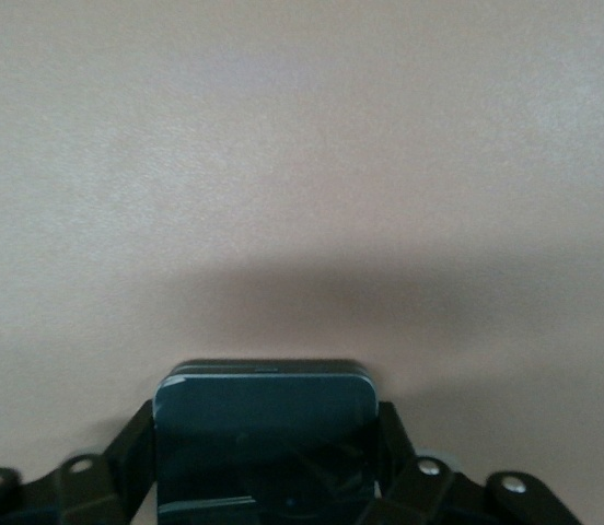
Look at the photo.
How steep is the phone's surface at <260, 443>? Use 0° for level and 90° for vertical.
2°
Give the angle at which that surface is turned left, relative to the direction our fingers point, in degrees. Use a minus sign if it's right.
-3
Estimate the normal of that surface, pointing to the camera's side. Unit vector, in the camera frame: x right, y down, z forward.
[0.07, 0.03, -1.00]
